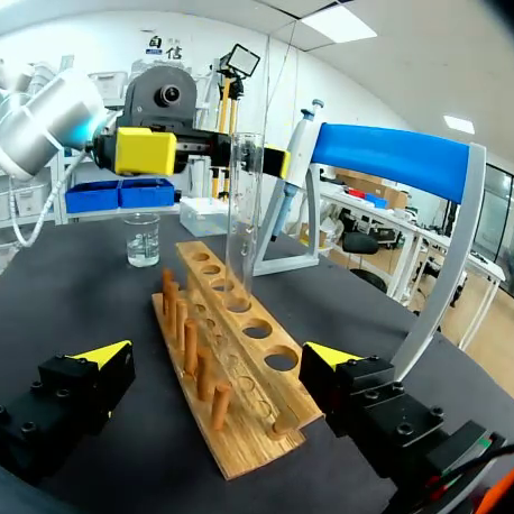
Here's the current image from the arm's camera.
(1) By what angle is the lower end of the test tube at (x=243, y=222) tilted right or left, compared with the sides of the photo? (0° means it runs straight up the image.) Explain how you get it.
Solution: Ends: lower (x=233, y=311); upper (x=250, y=133)
Result: 5° left.
